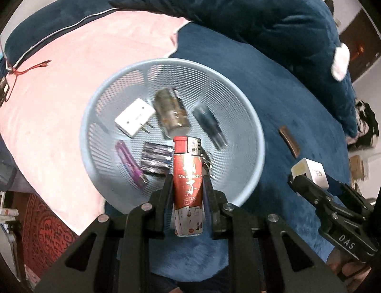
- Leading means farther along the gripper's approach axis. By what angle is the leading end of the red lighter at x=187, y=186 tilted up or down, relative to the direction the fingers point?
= Up by 61 deg.
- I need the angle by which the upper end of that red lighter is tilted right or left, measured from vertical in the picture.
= Right by 1 deg.
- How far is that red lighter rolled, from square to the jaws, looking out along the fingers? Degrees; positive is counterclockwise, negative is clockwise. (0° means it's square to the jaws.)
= -1
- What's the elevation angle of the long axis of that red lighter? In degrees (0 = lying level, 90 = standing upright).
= 10 deg.
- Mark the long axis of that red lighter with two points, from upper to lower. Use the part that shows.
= x=189, y=136 and x=186, y=236
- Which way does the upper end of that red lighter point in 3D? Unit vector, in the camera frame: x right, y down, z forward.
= [0.02, -0.98, 0.21]
